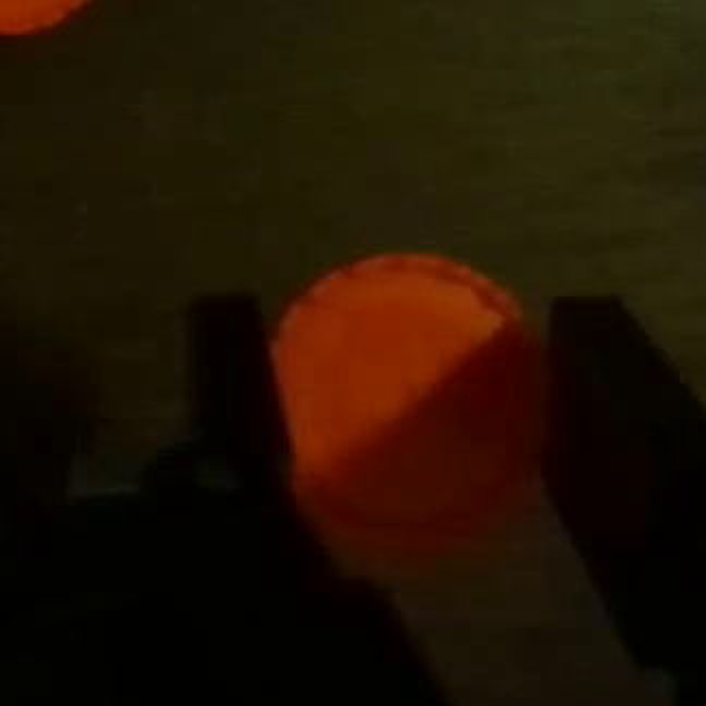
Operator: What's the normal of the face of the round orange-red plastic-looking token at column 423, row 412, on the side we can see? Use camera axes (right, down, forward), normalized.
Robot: x=0.17, y=0.07, z=-0.98
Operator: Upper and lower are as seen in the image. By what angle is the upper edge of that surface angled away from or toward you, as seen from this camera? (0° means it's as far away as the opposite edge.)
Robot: Toward me by 6°
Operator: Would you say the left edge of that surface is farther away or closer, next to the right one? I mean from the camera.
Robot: Closer
